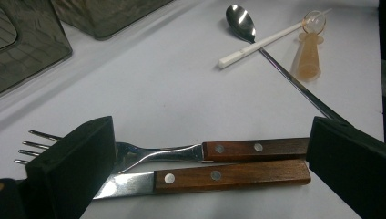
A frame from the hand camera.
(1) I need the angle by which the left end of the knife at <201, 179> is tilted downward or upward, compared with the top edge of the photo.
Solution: 5° down.
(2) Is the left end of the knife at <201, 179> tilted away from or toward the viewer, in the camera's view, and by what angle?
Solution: 7° toward.
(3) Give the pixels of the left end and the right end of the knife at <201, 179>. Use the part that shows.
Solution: <95, 188> and <308, 170>
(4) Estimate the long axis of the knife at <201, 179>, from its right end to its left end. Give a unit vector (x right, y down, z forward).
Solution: x=-1.00, y=0.05, z=-0.08
